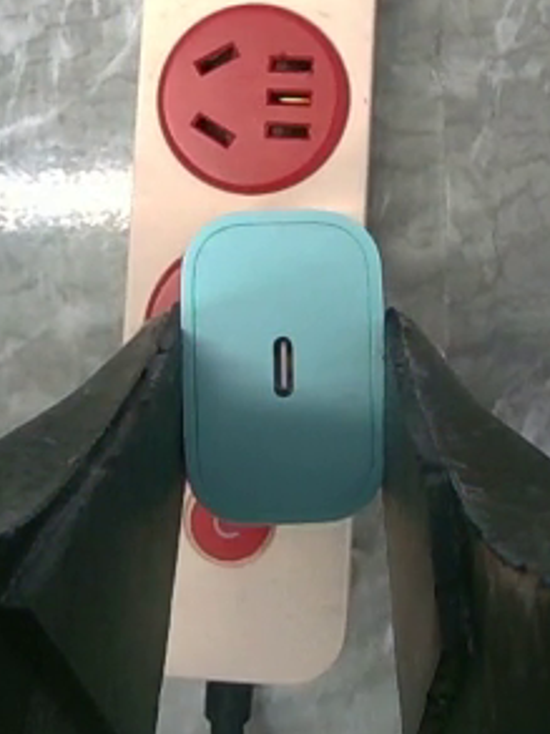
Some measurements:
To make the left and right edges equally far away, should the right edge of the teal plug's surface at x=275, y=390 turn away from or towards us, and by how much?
Turn it 1° away from us.
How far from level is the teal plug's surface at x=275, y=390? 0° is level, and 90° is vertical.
6°.
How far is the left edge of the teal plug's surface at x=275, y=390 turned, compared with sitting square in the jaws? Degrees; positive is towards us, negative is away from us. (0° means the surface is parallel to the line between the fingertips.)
3
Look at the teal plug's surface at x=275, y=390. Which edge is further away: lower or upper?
Lower.
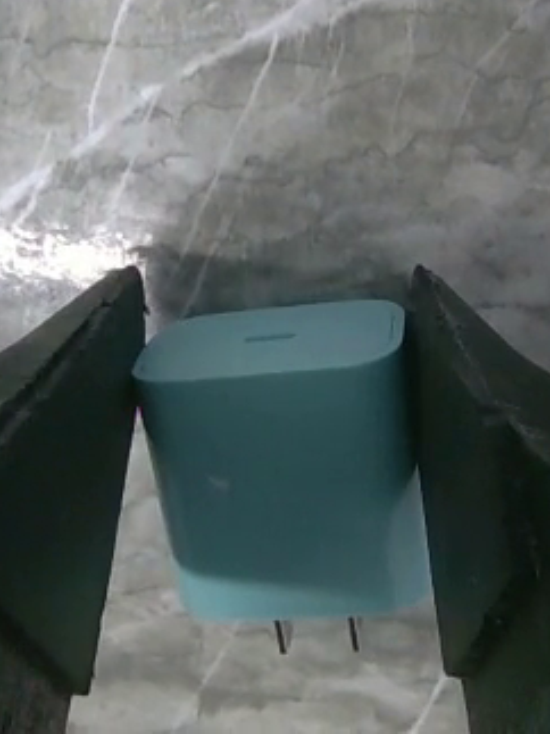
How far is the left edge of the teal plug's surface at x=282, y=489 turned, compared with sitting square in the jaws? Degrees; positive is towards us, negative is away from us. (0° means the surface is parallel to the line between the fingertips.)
-4
